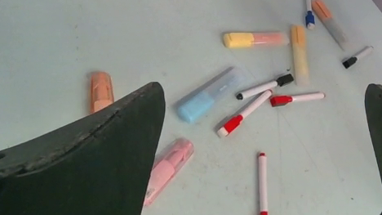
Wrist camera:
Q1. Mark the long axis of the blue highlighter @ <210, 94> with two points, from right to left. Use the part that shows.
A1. <240, 71> and <180, 117>

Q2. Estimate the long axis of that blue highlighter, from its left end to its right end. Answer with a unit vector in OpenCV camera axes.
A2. x=0.66, y=-0.50, z=0.56

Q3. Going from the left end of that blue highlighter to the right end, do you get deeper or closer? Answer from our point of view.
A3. deeper

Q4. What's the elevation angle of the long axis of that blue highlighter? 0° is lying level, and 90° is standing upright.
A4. 4°

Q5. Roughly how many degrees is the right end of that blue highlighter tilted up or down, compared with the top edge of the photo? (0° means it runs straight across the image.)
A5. 37° up

